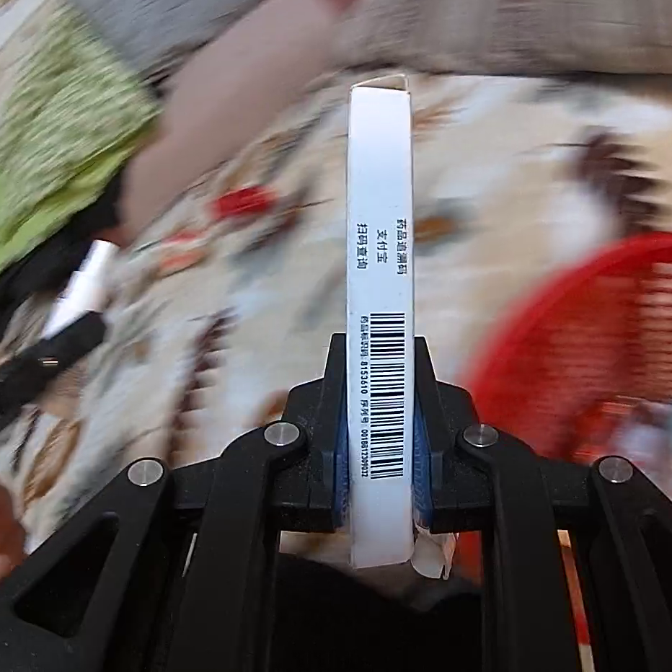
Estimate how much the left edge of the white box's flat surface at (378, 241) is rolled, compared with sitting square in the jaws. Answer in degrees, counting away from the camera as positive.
-6
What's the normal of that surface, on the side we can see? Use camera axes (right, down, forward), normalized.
(0.03, 0.11, -0.99)
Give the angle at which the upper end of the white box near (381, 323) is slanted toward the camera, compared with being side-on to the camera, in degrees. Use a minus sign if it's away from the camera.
4
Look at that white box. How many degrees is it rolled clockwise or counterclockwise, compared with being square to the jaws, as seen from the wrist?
counterclockwise by 1°
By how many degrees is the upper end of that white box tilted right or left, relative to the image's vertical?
left by 1°
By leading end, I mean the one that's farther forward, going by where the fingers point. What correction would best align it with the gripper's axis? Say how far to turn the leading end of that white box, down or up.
turn it down by 66°
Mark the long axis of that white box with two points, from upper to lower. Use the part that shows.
(377, 77) and (383, 567)
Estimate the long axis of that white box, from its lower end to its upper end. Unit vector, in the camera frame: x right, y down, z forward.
(-0.01, -1.00, -0.07)
